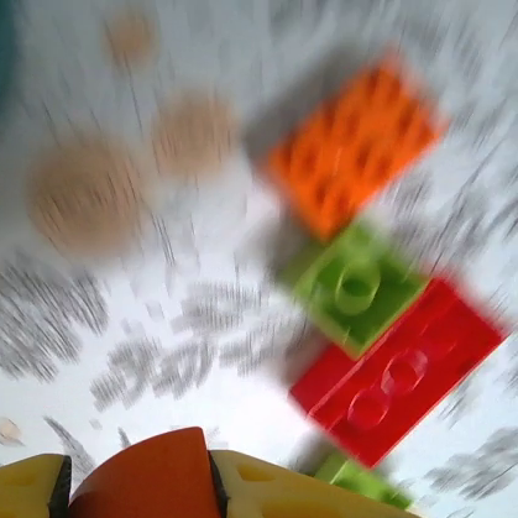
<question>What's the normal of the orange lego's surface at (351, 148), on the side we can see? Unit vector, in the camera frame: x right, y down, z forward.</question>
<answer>[0.25, 0.09, -0.96]</answer>
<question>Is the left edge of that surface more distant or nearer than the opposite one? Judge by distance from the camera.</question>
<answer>Nearer.</answer>
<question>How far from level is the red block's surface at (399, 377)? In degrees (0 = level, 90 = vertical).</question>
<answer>4 degrees.</answer>
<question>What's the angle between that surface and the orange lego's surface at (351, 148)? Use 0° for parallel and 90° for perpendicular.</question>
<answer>2 degrees.</answer>
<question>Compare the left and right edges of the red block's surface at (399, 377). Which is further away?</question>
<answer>The right edge.</answer>
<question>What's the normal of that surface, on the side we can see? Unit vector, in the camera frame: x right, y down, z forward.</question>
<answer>[0.22, 0.07, -0.97]</answer>
